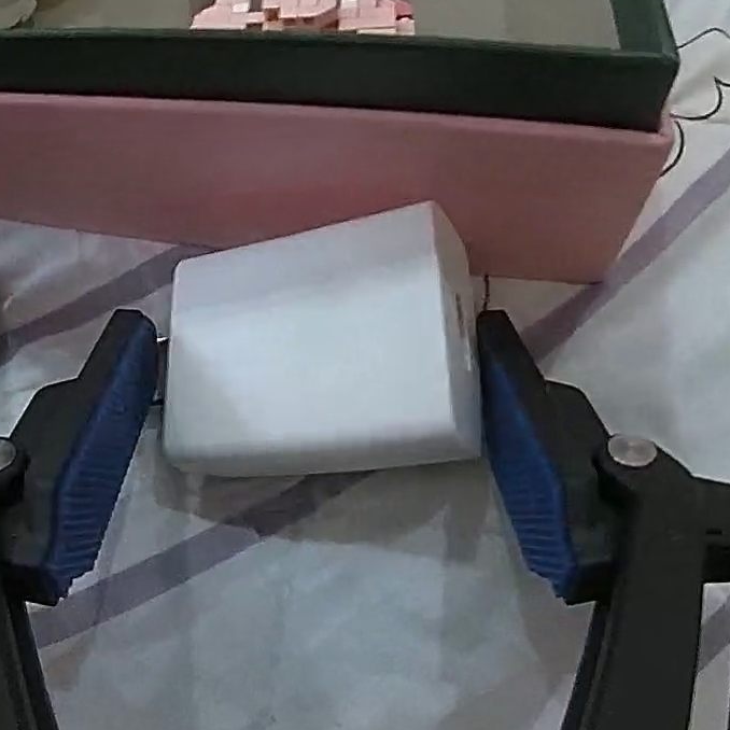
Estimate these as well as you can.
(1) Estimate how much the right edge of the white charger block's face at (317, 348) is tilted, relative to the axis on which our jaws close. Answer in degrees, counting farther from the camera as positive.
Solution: -23
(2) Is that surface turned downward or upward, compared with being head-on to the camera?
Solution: up
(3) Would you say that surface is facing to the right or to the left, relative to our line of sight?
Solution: left
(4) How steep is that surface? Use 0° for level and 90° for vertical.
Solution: 15°
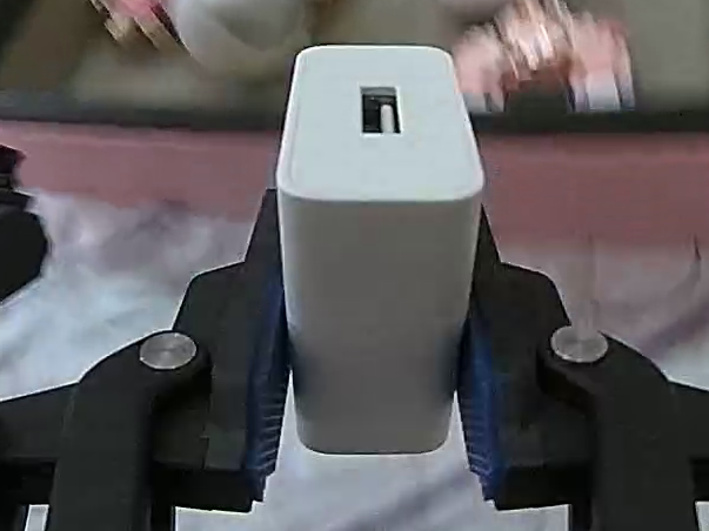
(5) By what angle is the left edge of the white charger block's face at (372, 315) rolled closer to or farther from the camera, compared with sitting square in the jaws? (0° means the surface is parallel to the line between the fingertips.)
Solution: farther by 2°
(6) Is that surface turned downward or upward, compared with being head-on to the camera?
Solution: down
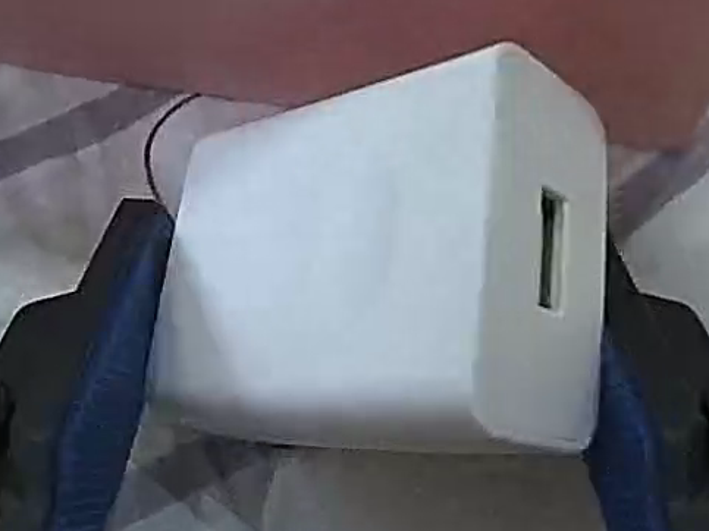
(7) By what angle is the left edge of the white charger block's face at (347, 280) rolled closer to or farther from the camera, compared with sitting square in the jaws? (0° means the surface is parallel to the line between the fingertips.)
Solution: farther by 39°
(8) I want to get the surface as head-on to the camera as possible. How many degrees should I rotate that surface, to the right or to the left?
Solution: turn it right by 40°
